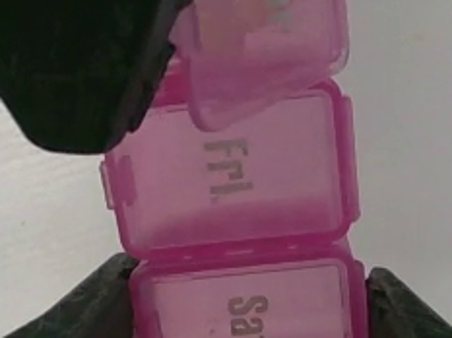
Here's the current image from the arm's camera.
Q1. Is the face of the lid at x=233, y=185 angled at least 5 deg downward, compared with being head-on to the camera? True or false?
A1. true

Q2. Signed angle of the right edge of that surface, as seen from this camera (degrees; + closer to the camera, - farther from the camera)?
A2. 3

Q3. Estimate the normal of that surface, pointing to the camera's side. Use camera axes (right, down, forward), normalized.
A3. [-0.06, 0.28, -0.96]

